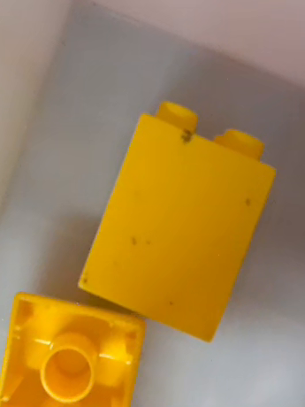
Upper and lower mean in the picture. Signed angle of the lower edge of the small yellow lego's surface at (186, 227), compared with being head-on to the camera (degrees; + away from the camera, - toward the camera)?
3

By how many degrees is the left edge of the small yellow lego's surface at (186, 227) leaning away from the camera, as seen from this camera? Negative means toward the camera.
-5

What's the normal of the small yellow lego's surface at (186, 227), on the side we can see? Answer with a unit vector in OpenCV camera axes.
(0.03, 0.02, -1.00)

